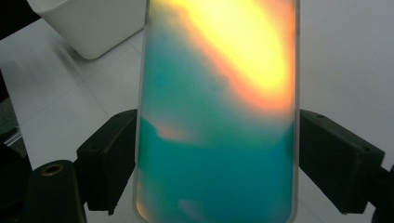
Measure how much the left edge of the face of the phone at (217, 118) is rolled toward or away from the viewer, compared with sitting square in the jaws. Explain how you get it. Normal (right, down, forward): x=0.02, y=-0.04, z=-1.00
Line between the fingertips: x=1.00, y=0.01, z=0.01
Result: Toward by 1°
